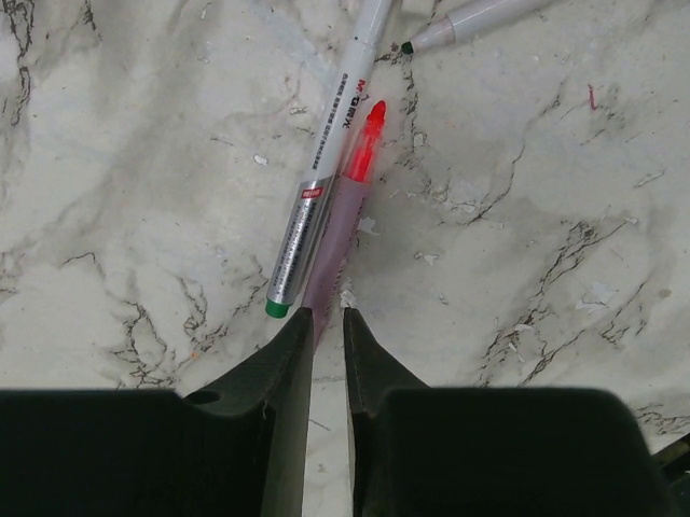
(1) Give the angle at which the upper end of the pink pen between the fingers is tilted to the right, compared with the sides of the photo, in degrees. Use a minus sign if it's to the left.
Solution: 18
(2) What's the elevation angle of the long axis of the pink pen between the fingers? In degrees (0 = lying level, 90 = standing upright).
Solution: 1 degree.
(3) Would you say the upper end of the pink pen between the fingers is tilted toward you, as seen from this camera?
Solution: Yep.
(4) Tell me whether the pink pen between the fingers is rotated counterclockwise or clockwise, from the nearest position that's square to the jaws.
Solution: CW.
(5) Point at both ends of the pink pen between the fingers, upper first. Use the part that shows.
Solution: x=381, y=101 and x=303, y=342
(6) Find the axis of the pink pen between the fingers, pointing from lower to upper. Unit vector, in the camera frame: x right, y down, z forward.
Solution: x=0.30, y=-0.87, z=-0.38
